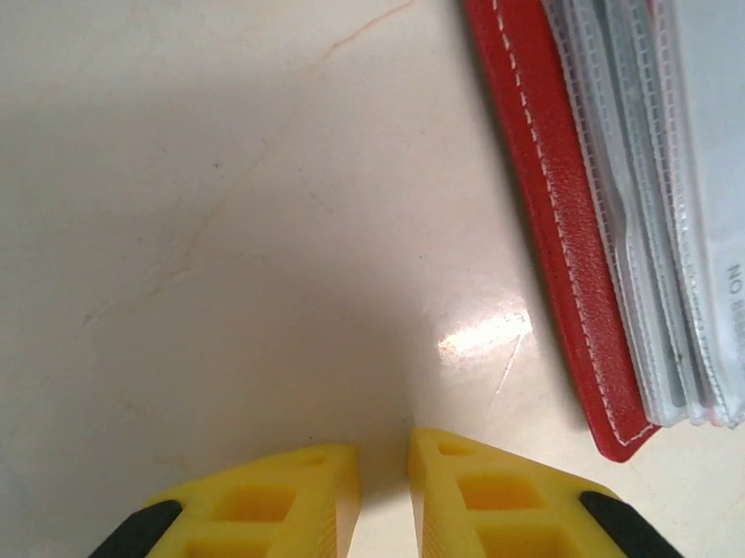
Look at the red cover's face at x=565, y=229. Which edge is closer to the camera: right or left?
the left edge
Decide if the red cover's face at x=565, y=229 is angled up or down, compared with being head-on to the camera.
down
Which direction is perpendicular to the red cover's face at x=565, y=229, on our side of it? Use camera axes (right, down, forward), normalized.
(0.25, 0.25, -0.93)
